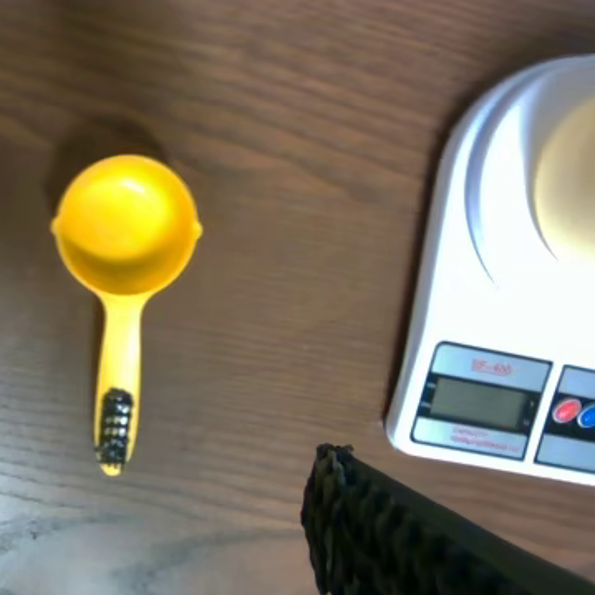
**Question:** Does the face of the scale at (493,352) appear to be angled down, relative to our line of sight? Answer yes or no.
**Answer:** yes

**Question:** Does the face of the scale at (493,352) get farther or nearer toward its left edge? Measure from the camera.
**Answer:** nearer

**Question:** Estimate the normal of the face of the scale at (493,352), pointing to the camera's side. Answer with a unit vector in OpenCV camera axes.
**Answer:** (0.47, 0.11, -0.88)

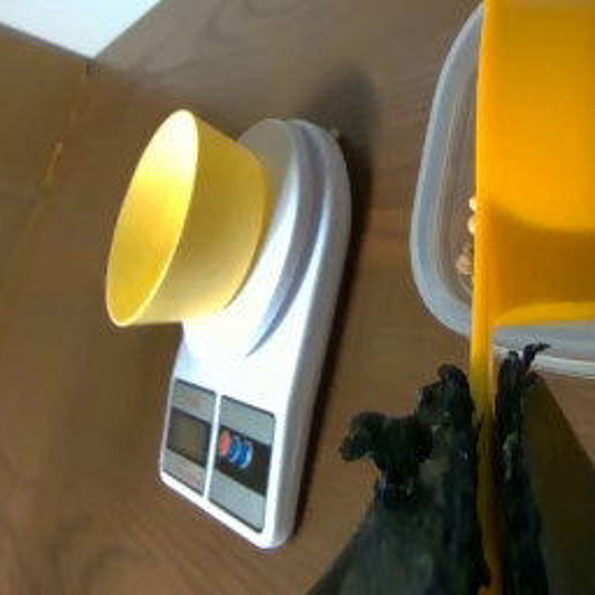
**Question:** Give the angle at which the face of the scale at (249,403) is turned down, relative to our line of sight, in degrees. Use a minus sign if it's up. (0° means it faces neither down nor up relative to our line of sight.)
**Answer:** -4

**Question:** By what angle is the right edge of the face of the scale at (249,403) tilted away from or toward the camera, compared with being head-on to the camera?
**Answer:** 64° toward

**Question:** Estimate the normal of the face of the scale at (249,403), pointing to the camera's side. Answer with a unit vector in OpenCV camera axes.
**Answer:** (-0.87, -0.10, -0.48)

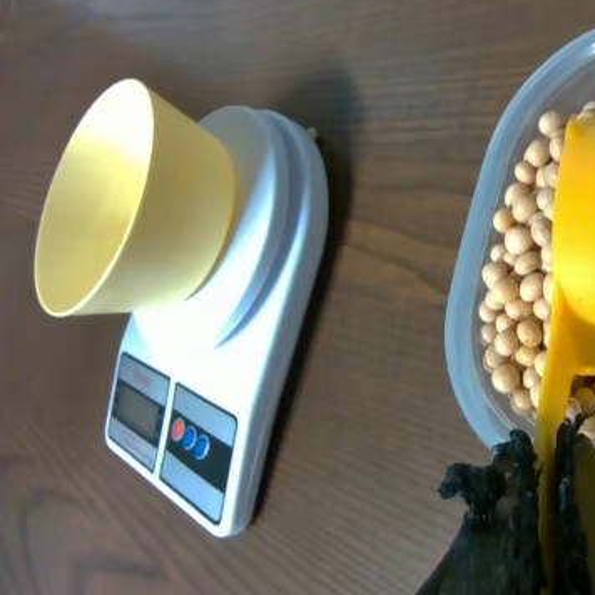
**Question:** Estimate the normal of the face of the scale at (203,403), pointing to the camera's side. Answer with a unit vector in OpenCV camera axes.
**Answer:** (-0.81, -0.11, -0.57)

